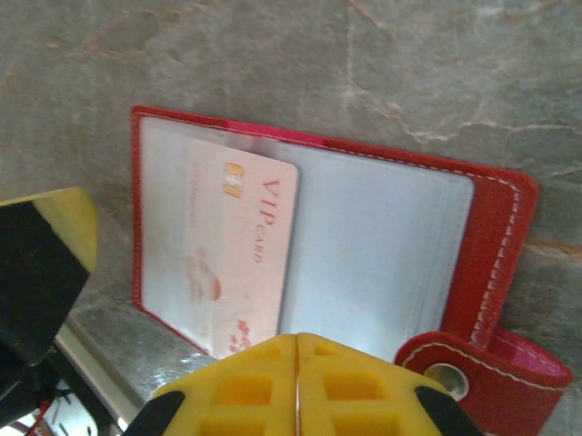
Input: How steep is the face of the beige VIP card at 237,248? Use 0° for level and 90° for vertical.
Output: 1 deg.
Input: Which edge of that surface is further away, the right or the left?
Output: Left.
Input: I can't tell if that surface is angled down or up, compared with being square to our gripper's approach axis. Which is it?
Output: Up.
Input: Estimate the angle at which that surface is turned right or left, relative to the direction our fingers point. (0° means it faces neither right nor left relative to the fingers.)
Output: 36 deg left.
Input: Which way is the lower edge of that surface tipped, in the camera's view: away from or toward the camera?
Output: Away.
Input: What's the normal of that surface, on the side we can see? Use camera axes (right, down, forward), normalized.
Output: x=-0.59, y=0.18, z=-0.79
